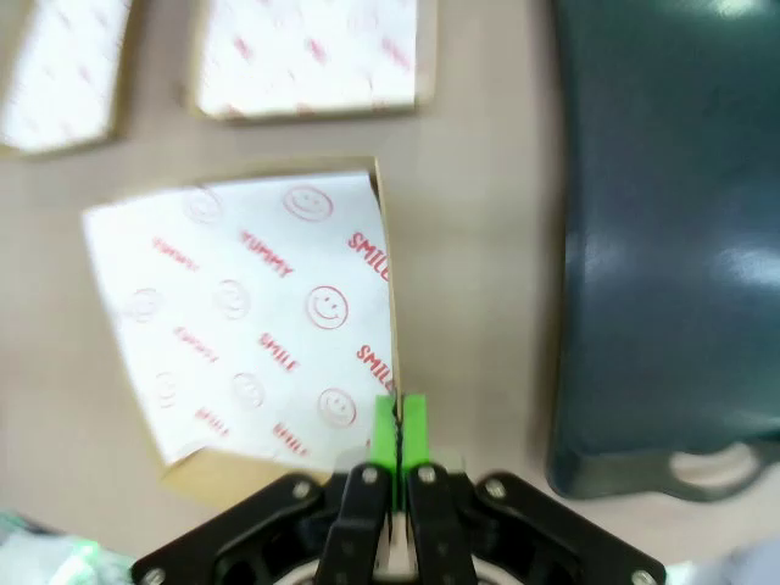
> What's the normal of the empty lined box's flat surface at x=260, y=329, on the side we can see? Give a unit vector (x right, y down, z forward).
[-0.14, 0.21, -0.97]
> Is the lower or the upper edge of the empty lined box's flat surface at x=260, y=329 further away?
lower
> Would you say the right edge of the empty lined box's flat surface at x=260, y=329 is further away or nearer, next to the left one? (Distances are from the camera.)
nearer
